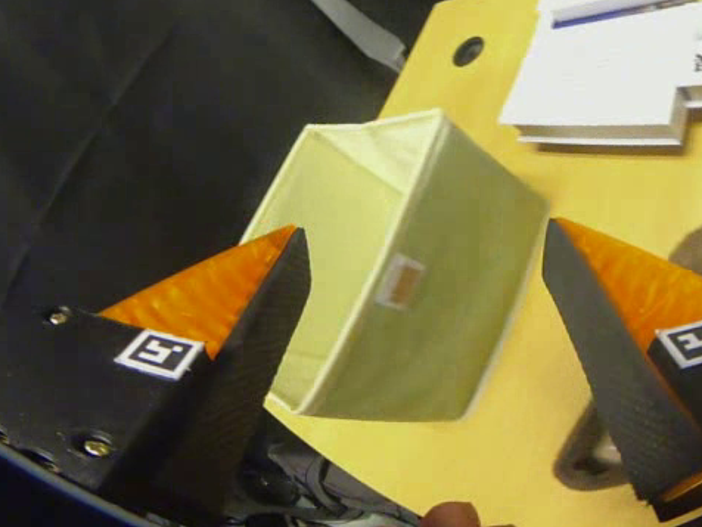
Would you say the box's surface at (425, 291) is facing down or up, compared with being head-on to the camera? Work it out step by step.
Normal (right, down, forward): (0.61, 0.22, -0.76)
Result: down
